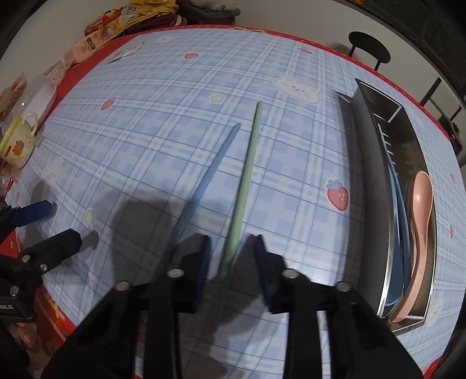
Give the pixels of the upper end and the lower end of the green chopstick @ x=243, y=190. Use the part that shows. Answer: x=261, y=101 and x=223, y=279
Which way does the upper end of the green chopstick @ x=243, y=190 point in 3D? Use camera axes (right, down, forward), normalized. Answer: [0.21, -0.91, 0.37]
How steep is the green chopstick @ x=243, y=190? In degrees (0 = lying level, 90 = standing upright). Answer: 0°
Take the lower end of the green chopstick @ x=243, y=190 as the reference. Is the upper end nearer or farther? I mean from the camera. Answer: farther
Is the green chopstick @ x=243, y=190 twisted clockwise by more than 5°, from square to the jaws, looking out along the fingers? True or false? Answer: true
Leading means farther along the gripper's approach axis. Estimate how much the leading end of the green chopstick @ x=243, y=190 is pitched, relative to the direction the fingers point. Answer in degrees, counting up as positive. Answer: 55
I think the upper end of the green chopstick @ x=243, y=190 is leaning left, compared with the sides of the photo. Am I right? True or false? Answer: false
